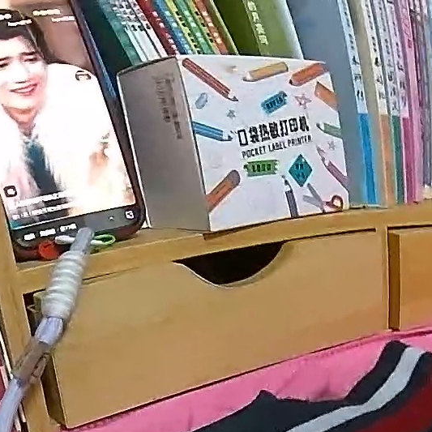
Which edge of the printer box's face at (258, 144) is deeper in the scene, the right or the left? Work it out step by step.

Normal (right, down, forward): x=0.63, y=-0.01, z=-0.77
Result: The right edge

